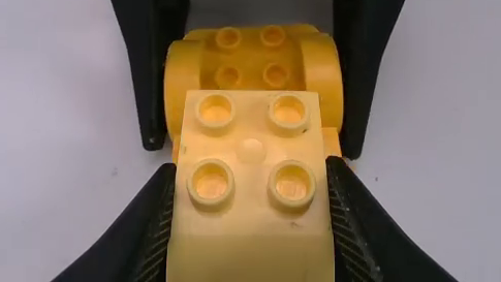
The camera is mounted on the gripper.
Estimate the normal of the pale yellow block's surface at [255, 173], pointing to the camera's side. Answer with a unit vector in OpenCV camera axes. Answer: [0.00, -0.41, -0.91]
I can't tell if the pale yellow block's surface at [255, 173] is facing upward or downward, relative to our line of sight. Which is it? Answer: Upward.
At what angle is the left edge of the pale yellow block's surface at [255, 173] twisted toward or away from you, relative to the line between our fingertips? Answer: 0 deg.
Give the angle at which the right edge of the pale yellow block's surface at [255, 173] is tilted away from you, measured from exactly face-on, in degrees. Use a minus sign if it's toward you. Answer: 1
